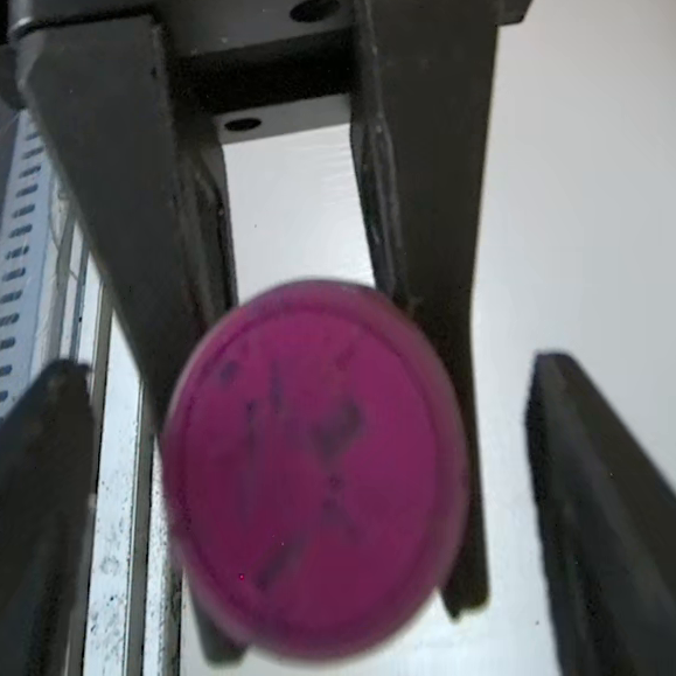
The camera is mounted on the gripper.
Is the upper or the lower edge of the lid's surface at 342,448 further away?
The lower edge
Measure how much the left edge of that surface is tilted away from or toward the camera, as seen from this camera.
Away from the camera by 1 deg
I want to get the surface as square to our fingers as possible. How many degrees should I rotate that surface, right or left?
Turn it right by 5 deg
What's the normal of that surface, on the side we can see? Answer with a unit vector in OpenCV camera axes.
x=-0.02, y=0.23, z=-0.97
